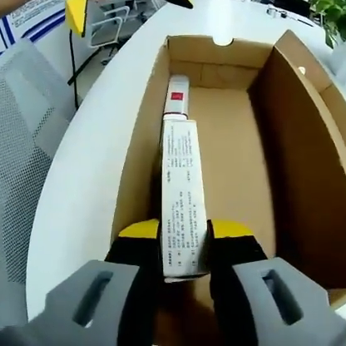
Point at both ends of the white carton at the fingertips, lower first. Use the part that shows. (185, 281) and (180, 119)
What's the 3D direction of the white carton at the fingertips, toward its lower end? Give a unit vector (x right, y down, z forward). x=0.00, y=0.88, z=-0.48
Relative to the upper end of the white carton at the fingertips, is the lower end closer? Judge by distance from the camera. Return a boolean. true
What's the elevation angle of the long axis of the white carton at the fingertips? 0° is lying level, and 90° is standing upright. 3°
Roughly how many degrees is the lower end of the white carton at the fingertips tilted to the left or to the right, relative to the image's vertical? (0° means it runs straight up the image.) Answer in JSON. {"direction": "right", "degrees": 2}
